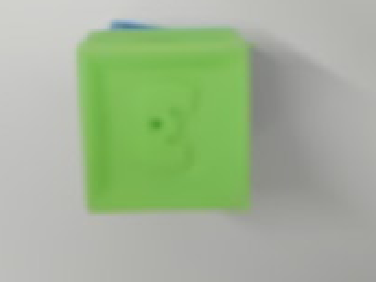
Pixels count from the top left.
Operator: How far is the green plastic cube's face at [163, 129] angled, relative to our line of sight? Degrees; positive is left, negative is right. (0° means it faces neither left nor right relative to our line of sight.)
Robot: -3
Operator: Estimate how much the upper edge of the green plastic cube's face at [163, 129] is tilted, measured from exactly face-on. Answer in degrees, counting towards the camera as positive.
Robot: 11
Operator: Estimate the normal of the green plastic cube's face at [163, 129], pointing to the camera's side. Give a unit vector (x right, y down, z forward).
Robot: (0.07, 0.21, -0.98)
